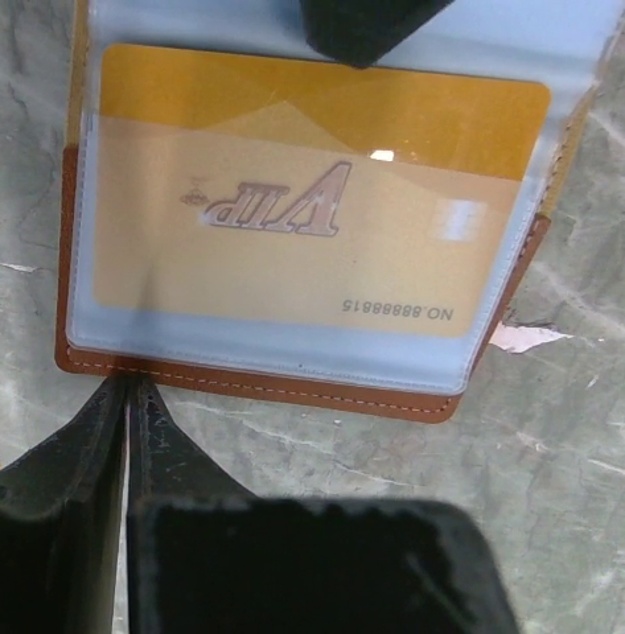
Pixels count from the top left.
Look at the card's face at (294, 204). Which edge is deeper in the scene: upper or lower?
The lower edge.
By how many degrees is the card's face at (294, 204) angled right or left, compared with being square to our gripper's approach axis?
Left by 2 degrees.
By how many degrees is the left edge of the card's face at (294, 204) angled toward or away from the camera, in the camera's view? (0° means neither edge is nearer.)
Toward the camera by 11 degrees.
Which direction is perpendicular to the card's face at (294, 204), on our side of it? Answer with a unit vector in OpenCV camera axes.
[0.21, 0.43, -0.88]
